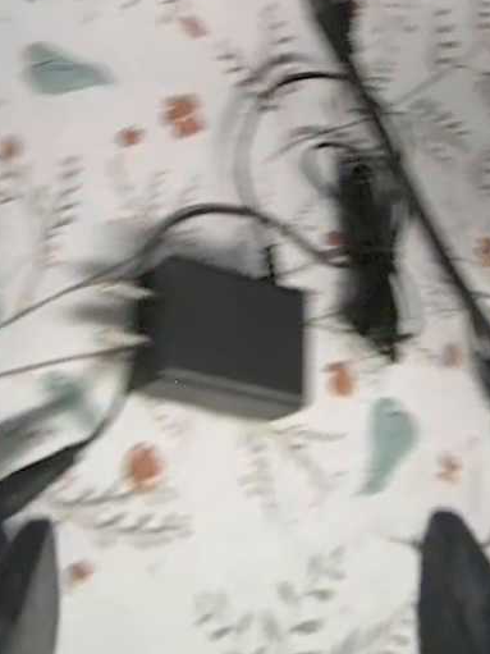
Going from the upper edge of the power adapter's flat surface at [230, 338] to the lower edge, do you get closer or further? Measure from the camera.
Closer
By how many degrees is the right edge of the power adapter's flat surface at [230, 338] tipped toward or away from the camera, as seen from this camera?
29 deg away
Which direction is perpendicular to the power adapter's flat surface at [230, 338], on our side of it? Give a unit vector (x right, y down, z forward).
x=0.49, y=-0.23, z=-0.84
